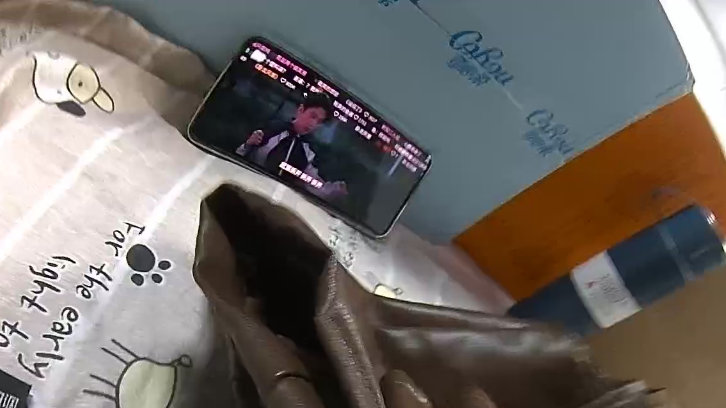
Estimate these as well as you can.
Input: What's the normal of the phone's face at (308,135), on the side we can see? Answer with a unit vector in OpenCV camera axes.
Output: x=0.47, y=0.12, z=-0.88
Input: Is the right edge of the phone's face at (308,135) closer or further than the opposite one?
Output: further
